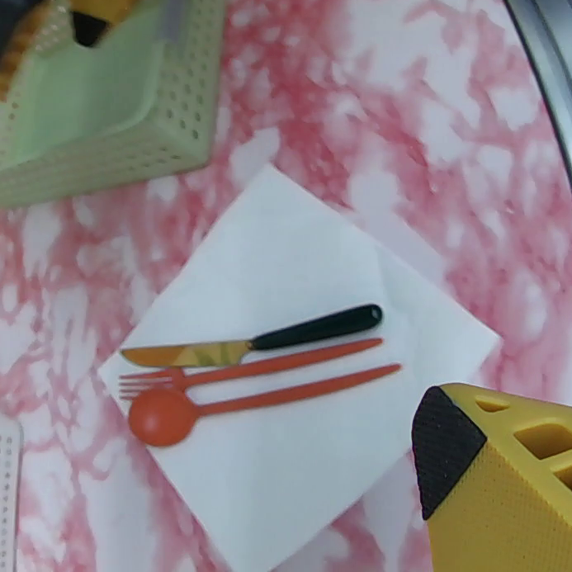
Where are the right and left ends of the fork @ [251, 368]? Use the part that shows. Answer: [382, 341] and [118, 386]
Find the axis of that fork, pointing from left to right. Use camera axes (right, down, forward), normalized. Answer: (0.88, -0.22, -0.42)
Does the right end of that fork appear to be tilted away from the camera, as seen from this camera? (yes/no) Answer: no
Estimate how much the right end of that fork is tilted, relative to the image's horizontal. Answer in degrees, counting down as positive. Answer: -10
